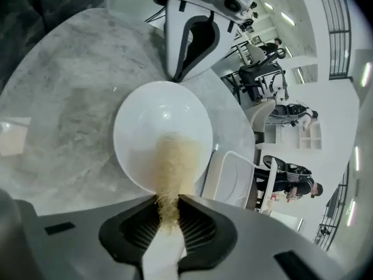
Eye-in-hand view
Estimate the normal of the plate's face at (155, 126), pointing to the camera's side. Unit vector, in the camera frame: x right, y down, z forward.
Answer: x=0.63, y=-0.01, z=-0.78
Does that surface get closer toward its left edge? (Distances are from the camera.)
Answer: Yes
